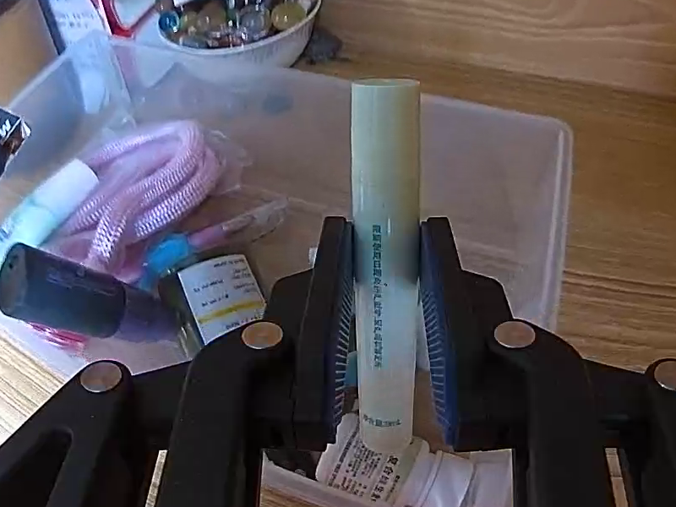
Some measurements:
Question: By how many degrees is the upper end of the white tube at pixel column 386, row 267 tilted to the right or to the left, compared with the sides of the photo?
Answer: 1° left

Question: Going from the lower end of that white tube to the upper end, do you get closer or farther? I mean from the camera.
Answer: closer

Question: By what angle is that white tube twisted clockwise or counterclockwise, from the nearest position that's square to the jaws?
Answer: 1° CCW

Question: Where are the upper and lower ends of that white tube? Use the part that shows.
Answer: column 383, row 79 and column 388, row 453

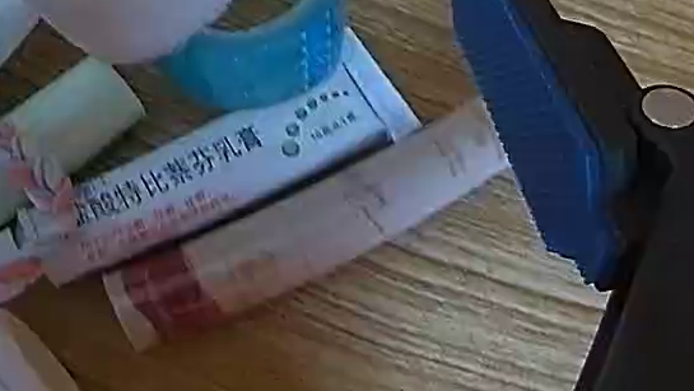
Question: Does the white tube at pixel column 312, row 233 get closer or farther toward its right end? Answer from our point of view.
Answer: farther

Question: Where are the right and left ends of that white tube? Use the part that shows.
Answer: column 498, row 129 and column 117, row 317

